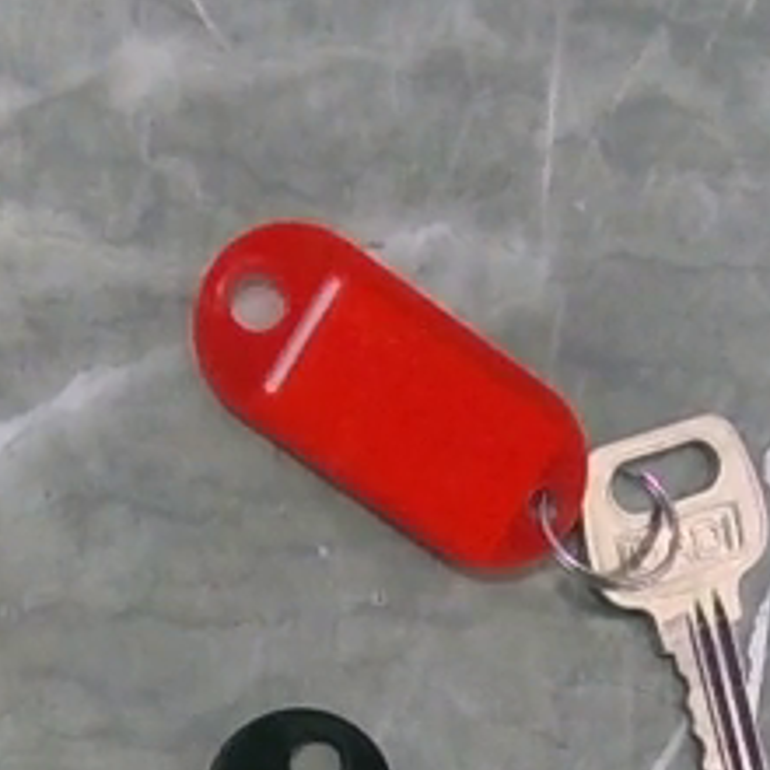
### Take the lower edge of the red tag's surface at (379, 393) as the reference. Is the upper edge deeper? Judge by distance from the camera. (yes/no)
yes

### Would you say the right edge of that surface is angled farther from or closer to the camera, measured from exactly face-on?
farther

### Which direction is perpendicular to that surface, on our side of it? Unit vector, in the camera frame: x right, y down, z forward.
[0.21, -0.17, -0.96]

